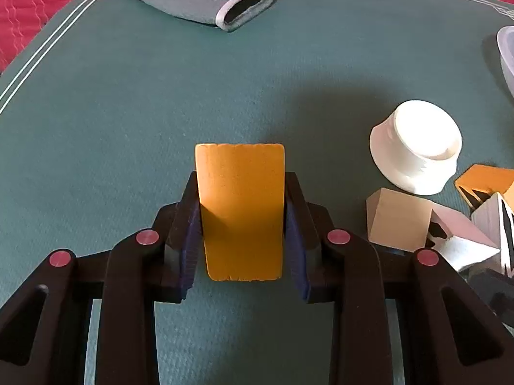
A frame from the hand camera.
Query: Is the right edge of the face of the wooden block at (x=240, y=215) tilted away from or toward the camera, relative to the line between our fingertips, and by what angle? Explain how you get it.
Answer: Normal (right, down, forward): (0.02, 0.45, -0.89)
Line between the fingertips: (1.00, 0.00, 0.05)
Result: 1 degree toward.
